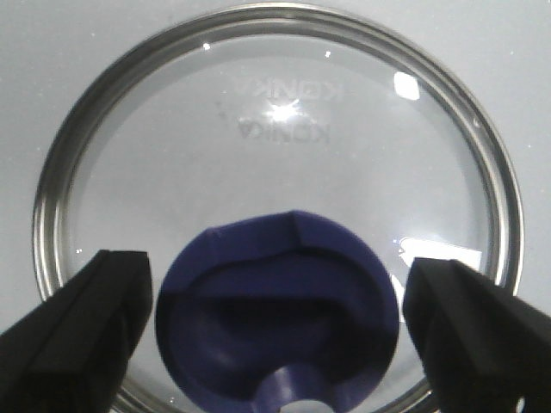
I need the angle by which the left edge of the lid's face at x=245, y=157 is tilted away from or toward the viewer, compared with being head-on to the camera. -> 5° away
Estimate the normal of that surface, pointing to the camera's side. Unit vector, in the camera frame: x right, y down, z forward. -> (-0.02, 0.23, -0.97)
